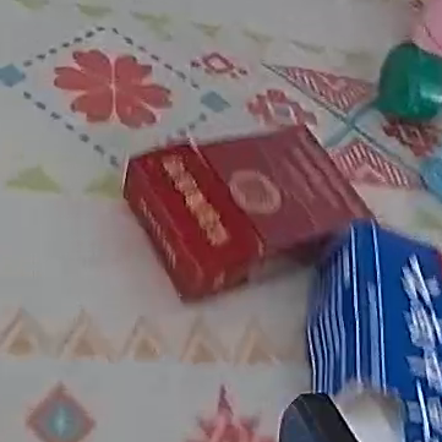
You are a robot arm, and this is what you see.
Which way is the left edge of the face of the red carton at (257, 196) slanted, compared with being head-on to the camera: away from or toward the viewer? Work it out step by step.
Normal (right, down, forward): (0.37, -0.62, -0.69)
Result: Toward the viewer
